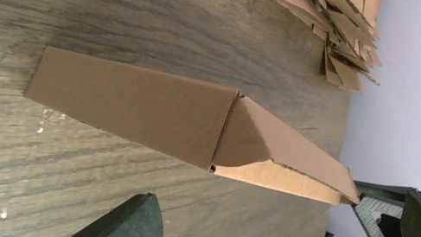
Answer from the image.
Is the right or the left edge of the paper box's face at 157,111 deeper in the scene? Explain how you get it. Normal (right, down, forward): x=-0.55, y=-0.26, z=-0.79
Result: the left edge
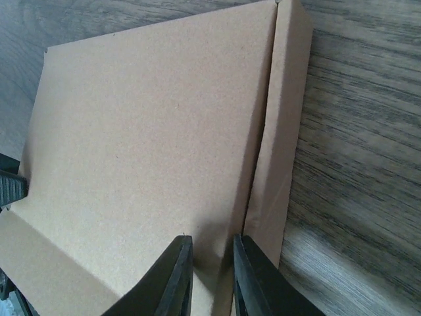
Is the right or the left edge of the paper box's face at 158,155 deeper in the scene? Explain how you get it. Normal (right, down, forward): x=-0.55, y=-0.13, z=-0.83
Result: the left edge
